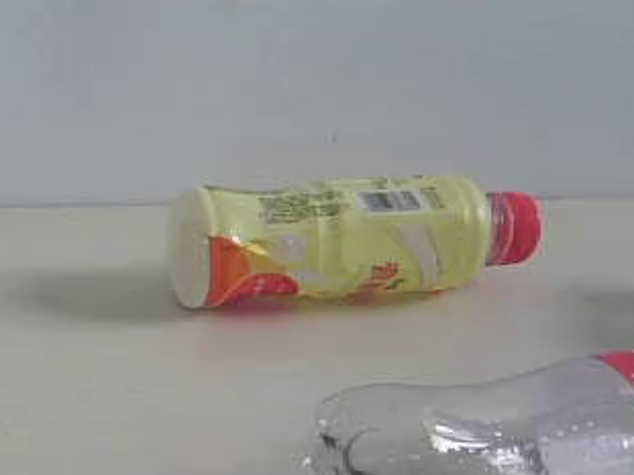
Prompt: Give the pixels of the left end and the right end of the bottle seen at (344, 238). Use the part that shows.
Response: (168, 249) and (539, 227)

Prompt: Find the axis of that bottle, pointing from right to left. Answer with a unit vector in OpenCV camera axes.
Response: [-0.91, 0.03, -0.41]

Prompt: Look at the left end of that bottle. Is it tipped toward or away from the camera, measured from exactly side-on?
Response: toward

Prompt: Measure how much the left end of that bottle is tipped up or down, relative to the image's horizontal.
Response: down by 3 degrees

